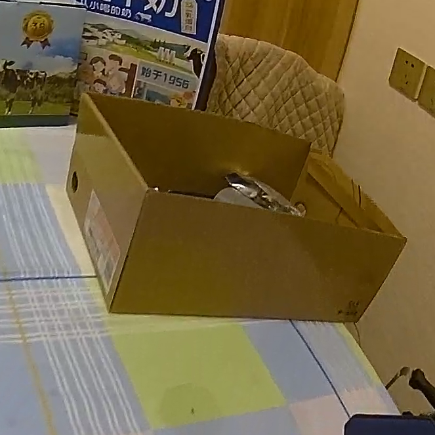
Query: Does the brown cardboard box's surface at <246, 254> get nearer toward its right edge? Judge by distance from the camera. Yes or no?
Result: no
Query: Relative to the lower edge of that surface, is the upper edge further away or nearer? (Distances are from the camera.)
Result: nearer
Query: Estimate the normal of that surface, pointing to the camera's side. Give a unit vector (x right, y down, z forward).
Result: [0.39, 0.58, -0.72]
